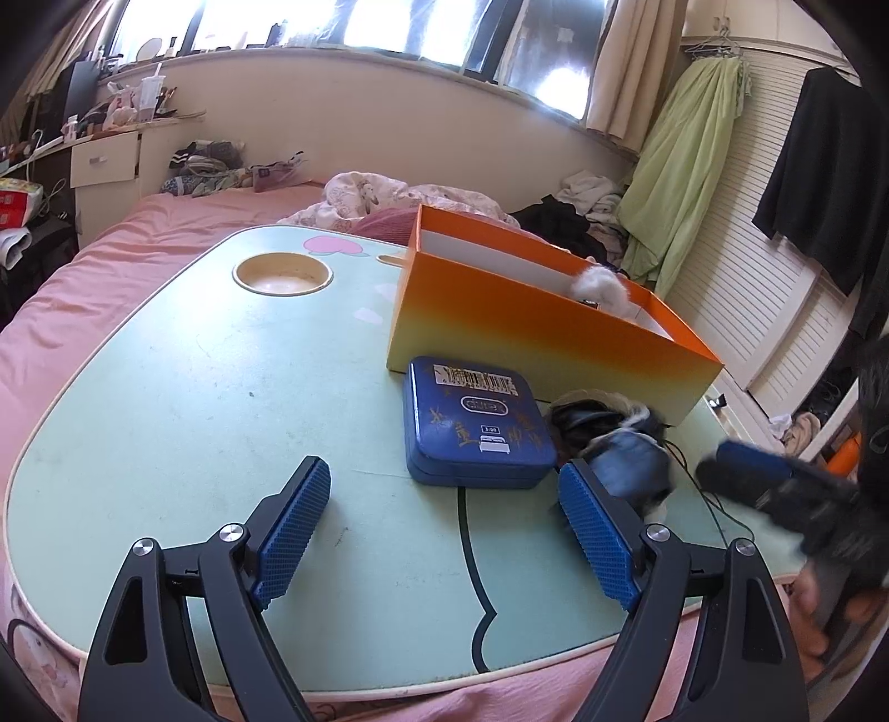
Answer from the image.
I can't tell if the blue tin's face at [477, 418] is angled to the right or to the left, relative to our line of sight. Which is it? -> to the right
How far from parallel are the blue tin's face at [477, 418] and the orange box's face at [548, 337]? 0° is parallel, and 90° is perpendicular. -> 89 degrees
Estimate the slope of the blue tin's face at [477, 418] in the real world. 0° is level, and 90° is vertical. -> 3 degrees
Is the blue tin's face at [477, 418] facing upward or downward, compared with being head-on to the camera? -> upward
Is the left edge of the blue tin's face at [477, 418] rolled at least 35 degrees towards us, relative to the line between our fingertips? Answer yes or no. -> no
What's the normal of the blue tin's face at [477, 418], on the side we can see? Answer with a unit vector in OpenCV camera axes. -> (0.27, -0.75, -0.60)
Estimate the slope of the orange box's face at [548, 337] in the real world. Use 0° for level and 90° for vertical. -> 88 degrees
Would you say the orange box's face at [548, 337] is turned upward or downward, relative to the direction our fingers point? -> downward
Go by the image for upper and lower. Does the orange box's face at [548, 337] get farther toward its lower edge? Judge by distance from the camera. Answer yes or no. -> yes
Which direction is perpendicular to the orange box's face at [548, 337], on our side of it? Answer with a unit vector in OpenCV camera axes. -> (0.02, 0.62, -0.79)
